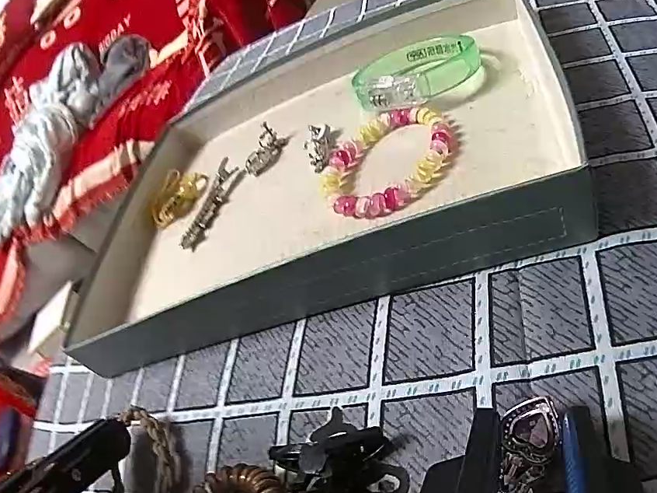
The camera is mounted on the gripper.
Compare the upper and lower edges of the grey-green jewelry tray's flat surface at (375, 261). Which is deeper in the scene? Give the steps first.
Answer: Normal (right, down, forward): x=-0.09, y=0.76, z=-0.64
Result: The lower edge.
